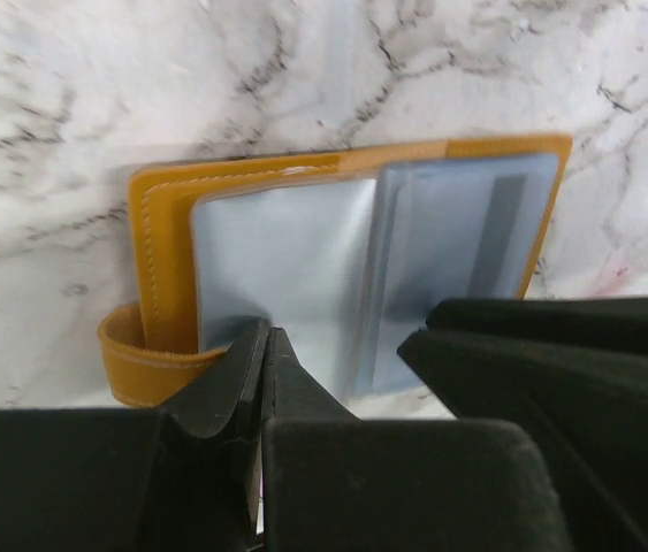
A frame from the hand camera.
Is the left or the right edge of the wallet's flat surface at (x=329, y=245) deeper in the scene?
right

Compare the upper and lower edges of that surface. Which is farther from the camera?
lower

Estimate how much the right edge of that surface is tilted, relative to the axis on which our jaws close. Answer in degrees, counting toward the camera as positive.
-20

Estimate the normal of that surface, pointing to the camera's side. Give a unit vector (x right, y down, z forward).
(0.42, 0.42, -0.80)

